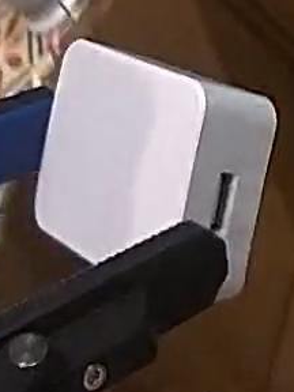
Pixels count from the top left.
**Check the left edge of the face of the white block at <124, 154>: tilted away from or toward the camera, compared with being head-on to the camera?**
away from the camera

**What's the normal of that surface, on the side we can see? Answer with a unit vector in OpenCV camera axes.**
[-0.75, -0.05, -0.66]

